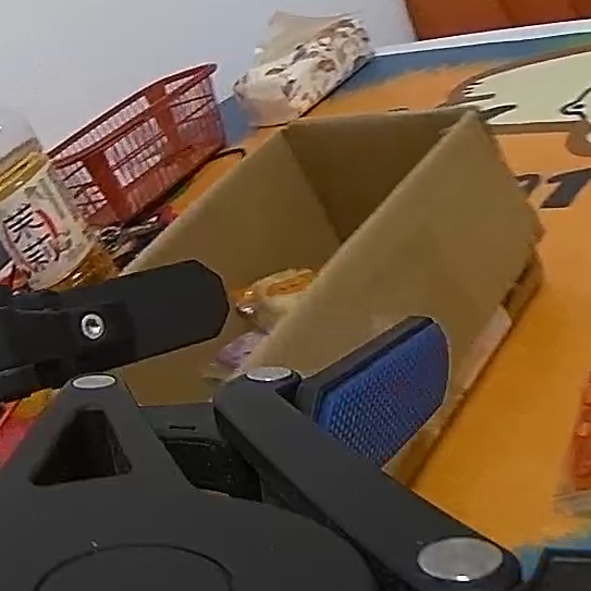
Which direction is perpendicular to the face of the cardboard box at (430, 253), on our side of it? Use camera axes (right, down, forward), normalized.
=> [0.56, -0.01, -0.83]
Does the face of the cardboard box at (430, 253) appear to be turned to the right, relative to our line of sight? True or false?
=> True
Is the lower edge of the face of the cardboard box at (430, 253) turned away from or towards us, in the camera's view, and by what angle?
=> Towards us by 4°
